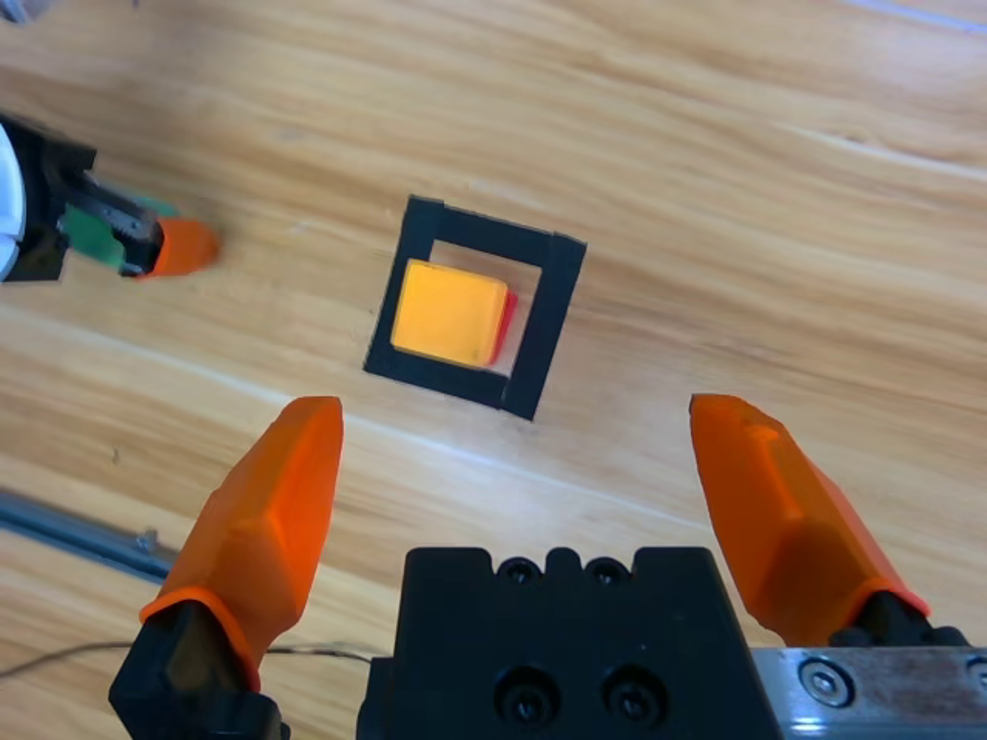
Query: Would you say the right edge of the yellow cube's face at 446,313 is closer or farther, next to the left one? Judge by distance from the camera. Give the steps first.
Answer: Normal (right, down, forward): [-0.08, 0.02, -1.00]
Result: closer
